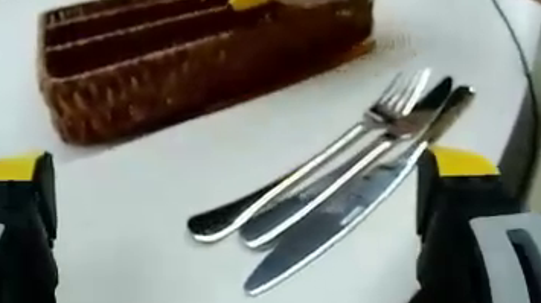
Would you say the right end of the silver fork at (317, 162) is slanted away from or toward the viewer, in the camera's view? away
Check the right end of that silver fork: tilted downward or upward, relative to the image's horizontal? up
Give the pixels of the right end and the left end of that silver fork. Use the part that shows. (429, 69) and (192, 236)
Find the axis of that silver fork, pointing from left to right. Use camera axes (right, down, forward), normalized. (0.75, -0.43, 0.49)
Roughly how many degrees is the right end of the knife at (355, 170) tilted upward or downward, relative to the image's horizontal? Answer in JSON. {"direction": "up", "degrees": 39}
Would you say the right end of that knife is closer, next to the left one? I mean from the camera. no
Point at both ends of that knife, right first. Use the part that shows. (451, 79) and (246, 244)
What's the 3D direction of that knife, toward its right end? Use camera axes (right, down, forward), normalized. (0.78, -0.42, 0.47)
